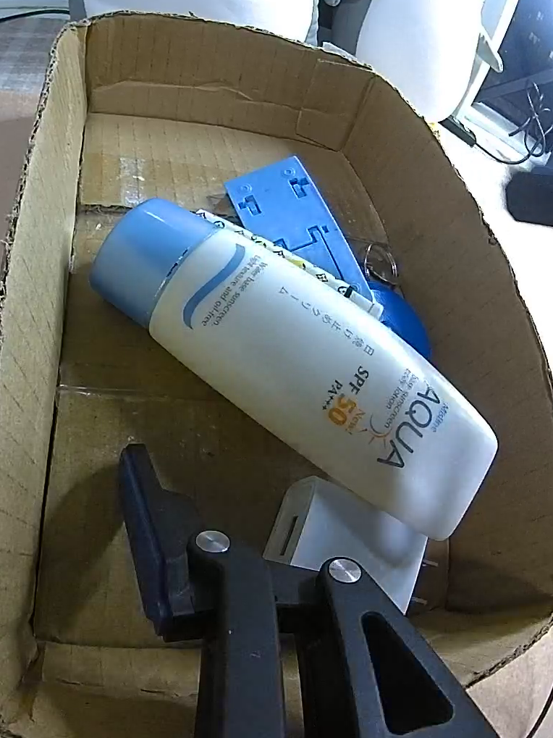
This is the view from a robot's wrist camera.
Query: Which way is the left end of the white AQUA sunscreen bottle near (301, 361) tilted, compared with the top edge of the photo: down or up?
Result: Up
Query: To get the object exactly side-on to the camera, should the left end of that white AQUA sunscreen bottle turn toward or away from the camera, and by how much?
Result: Turn it 5° toward the camera
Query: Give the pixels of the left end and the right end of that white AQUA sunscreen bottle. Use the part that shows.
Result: (113, 226) and (467, 513)
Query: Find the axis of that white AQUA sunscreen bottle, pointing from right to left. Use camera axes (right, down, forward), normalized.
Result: [-0.79, -0.61, 0.11]
